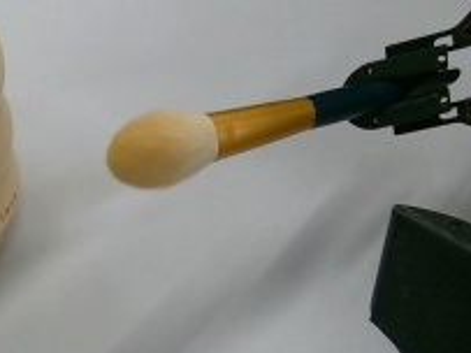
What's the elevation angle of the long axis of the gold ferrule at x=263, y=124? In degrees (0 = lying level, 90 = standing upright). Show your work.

Ends: right x=315, y=110; left x=214, y=137
Axis, left to right (right, down, forward): (0.73, -0.23, 0.64)
Up: (0.26, -0.64, -0.72)
Result: 7°

